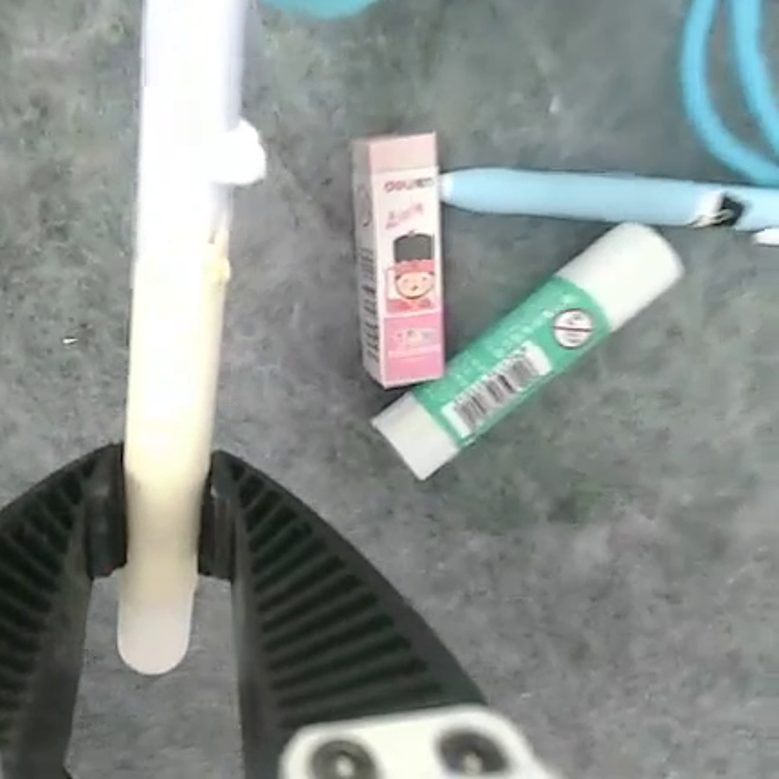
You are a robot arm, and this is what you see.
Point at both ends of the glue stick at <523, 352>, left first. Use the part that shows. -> <398, 454> and <662, 238>
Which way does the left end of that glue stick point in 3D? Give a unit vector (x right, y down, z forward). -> (-0.76, 0.64, -0.15)
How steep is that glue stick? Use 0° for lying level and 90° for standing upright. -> 2 deg
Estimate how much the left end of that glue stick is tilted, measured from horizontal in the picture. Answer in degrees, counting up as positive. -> -39
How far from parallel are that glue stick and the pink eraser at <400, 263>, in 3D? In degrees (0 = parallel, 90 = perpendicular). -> 57 deg
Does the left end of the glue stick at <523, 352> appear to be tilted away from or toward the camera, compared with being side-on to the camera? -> toward
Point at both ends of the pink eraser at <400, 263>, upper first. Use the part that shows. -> <397, 135> and <404, 386>
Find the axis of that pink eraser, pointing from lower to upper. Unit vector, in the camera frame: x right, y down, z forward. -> (-0.03, -0.96, -0.27)
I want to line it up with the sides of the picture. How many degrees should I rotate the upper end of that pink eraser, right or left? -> turn it right by 2 deg
